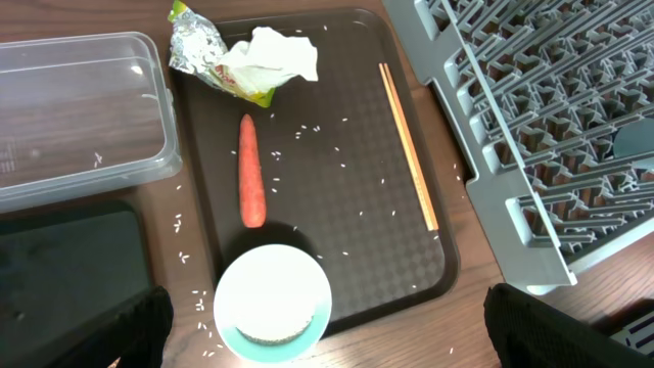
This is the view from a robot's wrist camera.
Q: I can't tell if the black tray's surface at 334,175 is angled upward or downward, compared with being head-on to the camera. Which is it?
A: Up
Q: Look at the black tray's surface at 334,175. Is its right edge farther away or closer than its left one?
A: Farther away
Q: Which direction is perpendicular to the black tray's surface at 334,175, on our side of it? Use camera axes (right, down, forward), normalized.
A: (0.19, -0.17, -0.97)
